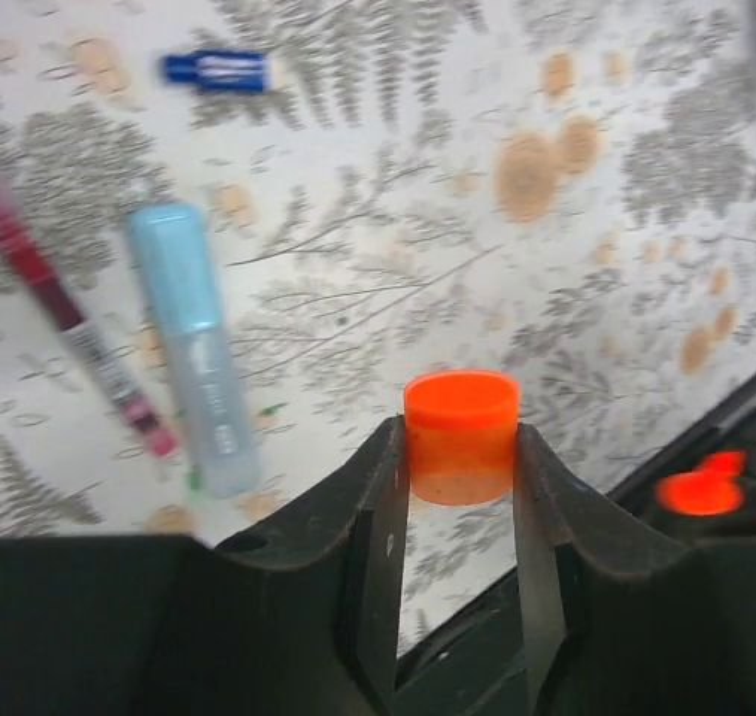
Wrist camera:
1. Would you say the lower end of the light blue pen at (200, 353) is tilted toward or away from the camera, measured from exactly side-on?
away from the camera
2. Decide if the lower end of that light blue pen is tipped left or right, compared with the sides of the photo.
right
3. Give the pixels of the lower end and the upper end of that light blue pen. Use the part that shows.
(238, 494) and (161, 205)
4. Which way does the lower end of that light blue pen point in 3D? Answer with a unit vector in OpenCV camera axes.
(0.12, 0.91, 0.39)
